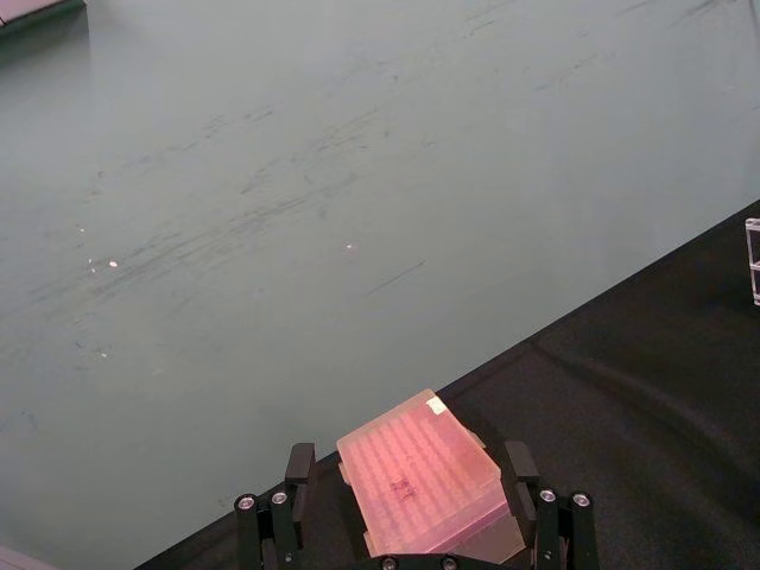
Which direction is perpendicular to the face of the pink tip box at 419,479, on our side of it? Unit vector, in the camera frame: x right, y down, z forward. [-0.35, -0.86, -0.37]
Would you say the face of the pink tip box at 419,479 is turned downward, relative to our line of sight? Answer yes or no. no
